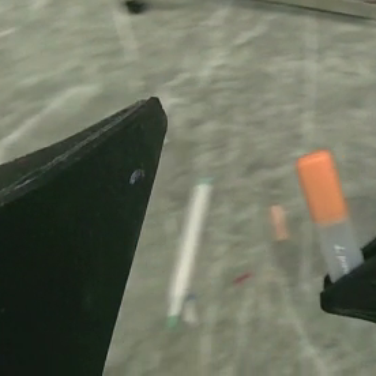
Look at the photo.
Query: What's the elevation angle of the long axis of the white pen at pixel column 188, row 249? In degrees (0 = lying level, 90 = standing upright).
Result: 1°.
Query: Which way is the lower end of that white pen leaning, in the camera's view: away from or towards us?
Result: Towards us.
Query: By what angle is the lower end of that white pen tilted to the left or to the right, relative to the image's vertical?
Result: To the left by 13°.
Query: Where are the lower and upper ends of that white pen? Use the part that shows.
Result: column 171, row 326 and column 204, row 178
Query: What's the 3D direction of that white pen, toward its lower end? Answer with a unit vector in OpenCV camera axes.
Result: x=-0.20, y=0.94, z=-0.28
